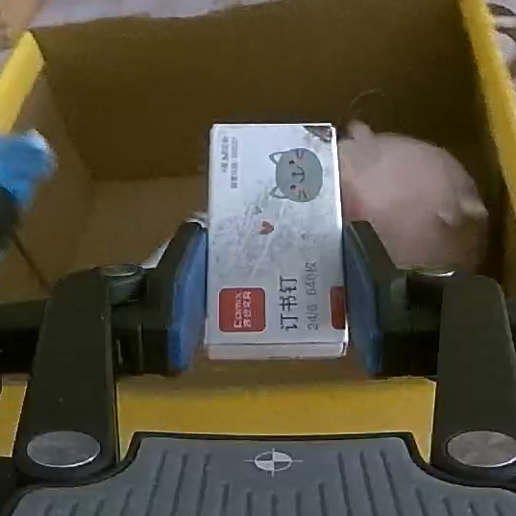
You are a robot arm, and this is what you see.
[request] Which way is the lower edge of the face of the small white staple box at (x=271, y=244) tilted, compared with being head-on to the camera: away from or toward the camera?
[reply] toward
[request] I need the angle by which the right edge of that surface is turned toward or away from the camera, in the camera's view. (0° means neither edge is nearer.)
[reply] away by 1 deg
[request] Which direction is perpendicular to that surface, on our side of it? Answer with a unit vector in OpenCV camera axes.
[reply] x=0.00, y=-0.44, z=-0.90
